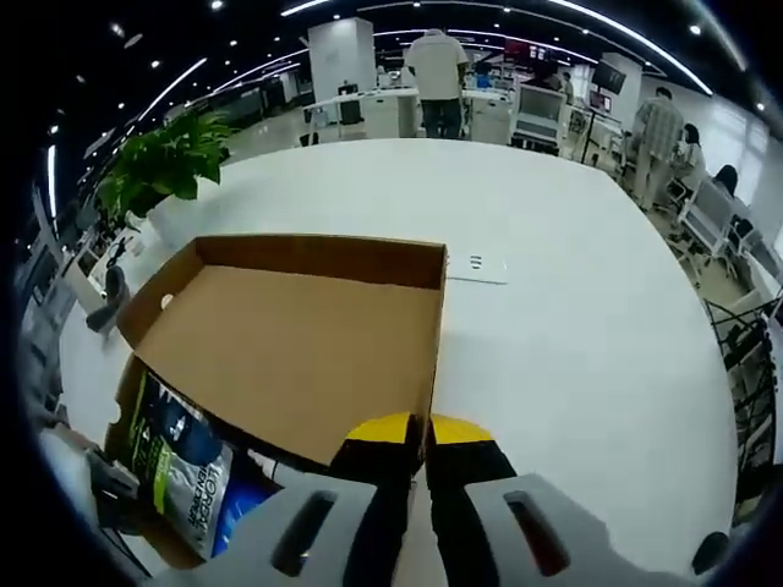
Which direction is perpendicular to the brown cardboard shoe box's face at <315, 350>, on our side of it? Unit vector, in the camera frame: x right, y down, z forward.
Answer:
[-0.06, -0.70, -0.71]
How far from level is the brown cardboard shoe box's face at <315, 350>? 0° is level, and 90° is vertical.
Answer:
4 degrees
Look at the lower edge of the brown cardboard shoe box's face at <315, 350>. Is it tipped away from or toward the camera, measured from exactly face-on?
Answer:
toward
